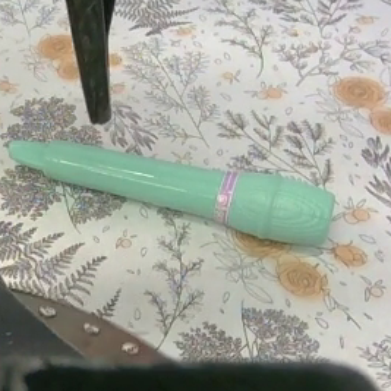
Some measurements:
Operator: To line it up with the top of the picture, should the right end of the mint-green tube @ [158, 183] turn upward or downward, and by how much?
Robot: turn it 13° up
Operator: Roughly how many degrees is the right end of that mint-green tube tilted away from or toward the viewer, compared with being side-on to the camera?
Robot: 14° toward
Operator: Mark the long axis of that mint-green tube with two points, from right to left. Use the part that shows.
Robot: [330, 222] and [8, 149]
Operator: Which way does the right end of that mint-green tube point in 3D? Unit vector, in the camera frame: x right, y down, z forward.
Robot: x=0.96, y=0.23, z=-0.17
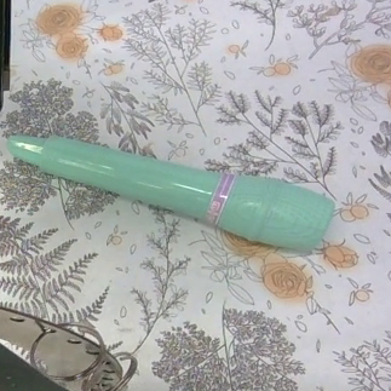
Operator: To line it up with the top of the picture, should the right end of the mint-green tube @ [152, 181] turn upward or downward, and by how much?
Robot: turn it 15° up
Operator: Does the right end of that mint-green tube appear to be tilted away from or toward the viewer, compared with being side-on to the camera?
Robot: toward
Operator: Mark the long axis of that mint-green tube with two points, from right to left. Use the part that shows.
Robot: [326, 228] and [8, 142]
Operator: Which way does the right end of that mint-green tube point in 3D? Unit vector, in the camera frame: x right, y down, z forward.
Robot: x=0.94, y=0.31, z=-0.12
